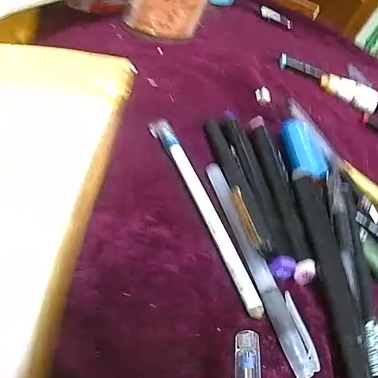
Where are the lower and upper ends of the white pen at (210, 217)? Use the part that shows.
(261, 318) and (158, 119)
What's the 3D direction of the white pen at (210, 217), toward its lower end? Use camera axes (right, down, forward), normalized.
(0.34, 0.68, -0.65)
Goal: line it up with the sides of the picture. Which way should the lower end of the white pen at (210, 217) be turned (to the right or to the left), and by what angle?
Turn it left by 27 degrees
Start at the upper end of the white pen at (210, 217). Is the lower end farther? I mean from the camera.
No
